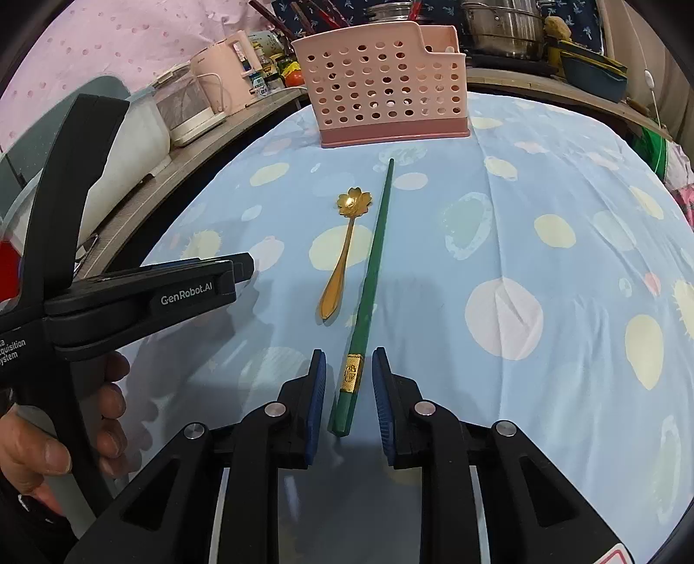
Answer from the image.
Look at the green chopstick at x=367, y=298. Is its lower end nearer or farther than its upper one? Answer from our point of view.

nearer

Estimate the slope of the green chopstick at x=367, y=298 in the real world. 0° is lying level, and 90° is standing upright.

1°

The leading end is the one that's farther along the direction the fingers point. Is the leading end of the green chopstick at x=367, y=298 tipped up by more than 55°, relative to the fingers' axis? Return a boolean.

false

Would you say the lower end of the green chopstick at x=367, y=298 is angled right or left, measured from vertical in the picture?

left

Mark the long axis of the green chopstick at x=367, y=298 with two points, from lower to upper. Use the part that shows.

x=339, y=436 and x=392, y=158

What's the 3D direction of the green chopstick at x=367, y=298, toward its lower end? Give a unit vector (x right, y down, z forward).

x=-0.20, y=0.78, z=-0.59

